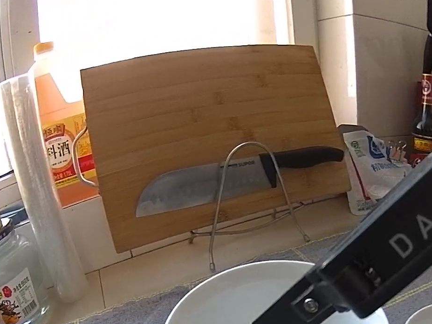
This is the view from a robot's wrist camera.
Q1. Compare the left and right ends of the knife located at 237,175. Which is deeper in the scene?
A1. Right

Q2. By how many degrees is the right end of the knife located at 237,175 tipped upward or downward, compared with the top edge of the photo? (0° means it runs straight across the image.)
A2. 15° up

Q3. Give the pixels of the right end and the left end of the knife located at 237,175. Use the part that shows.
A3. 344,151 and 133,208

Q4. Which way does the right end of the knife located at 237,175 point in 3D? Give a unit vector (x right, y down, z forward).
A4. [0.94, -0.25, 0.25]

